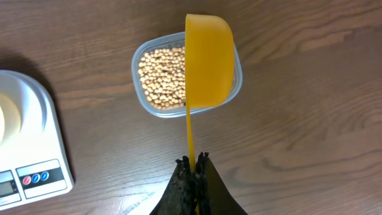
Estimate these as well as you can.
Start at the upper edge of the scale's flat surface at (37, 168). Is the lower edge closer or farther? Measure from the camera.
Farther
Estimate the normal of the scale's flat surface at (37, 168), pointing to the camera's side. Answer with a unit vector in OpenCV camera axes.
[0.12, 0.09, -0.99]
